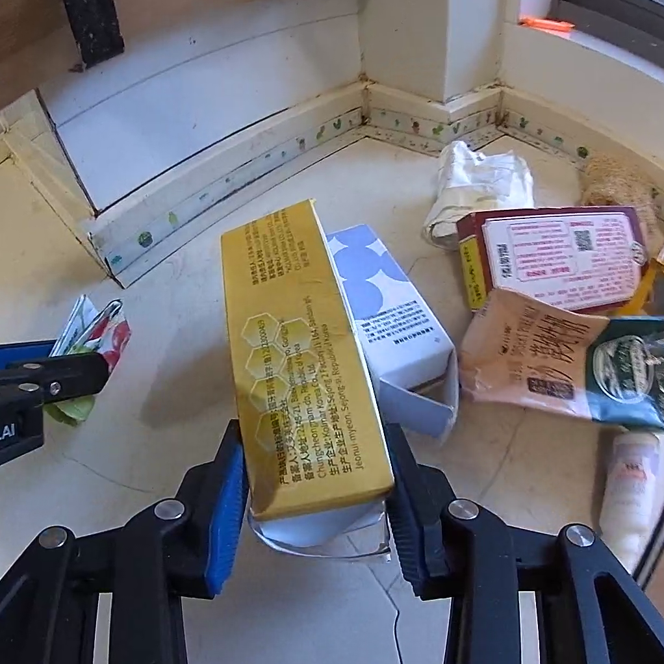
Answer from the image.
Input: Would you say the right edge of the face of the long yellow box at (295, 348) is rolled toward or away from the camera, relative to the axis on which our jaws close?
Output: toward
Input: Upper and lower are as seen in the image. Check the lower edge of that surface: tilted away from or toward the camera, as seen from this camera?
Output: toward
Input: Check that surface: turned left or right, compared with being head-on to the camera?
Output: left
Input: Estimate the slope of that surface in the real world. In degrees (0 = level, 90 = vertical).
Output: 4 deg
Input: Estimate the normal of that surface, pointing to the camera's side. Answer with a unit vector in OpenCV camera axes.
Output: (-0.14, -0.54, -0.83)
